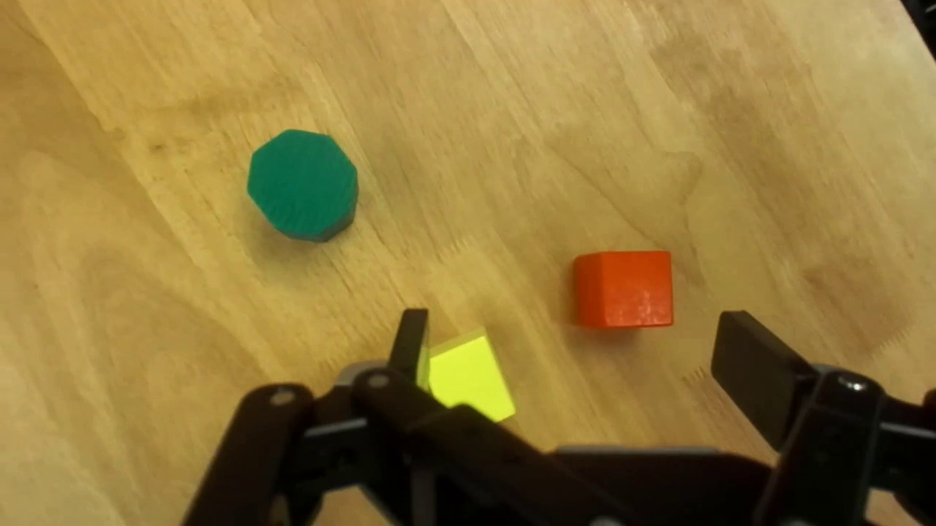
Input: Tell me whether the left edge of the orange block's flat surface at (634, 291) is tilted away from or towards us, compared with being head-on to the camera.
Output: towards
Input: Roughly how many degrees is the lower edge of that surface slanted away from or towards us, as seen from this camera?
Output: 1 degree towards
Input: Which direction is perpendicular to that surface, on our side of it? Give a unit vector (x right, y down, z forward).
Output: (0.16, -0.07, -0.98)
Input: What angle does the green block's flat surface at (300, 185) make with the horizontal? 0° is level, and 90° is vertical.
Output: 1 degree
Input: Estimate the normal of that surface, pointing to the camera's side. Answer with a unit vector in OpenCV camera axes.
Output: (0.16, -0.04, -0.99)
